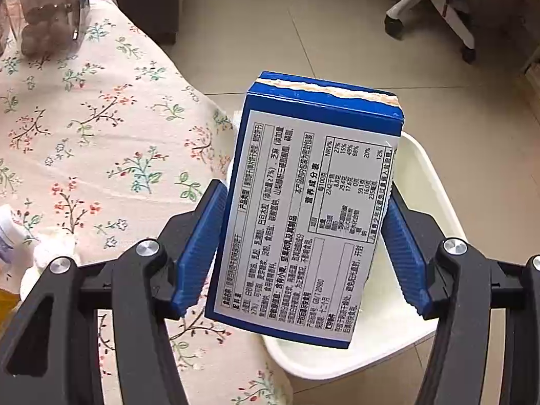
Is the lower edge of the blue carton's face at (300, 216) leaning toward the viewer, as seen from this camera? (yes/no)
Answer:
No
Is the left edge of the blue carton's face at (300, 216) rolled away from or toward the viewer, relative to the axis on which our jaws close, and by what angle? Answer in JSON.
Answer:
{"direction": "away", "degrees": 5}
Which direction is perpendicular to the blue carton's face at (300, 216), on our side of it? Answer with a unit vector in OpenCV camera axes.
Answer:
x=-0.18, y=0.17, z=-0.97
